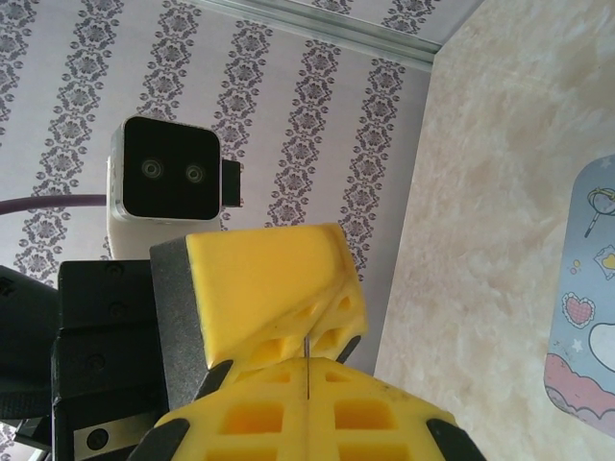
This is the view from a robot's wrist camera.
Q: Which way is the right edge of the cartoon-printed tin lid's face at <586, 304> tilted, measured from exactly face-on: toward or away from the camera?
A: Toward.
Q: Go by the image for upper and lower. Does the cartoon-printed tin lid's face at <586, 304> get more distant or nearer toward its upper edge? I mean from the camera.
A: More distant.
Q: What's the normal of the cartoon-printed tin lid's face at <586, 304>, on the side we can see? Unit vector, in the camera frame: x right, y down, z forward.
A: x=-0.97, y=-0.21, z=-0.12
